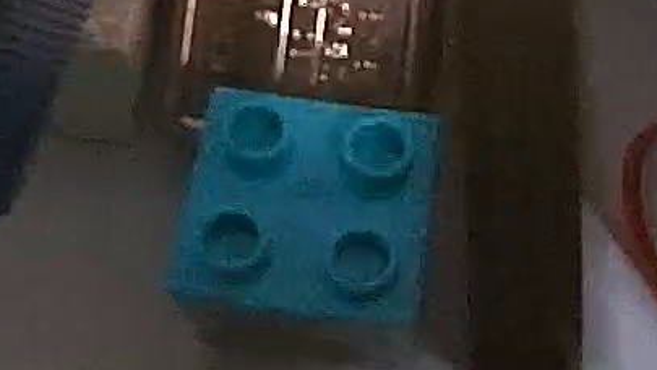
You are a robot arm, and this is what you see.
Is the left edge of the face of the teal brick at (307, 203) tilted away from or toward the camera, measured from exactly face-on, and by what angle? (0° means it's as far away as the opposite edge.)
away by 5°
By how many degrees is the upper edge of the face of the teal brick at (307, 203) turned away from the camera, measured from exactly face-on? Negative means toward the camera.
13
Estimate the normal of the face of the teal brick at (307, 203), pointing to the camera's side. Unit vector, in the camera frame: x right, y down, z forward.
[-0.07, -0.25, -0.97]
